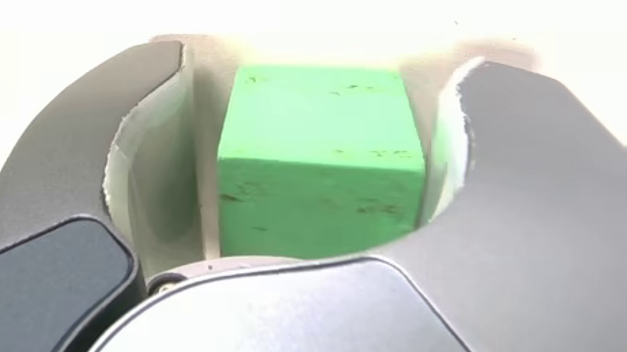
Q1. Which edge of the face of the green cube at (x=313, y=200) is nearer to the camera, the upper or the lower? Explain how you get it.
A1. Normal (right, down, forward): (-0.03, 0.60, -0.80)
Result: the upper edge

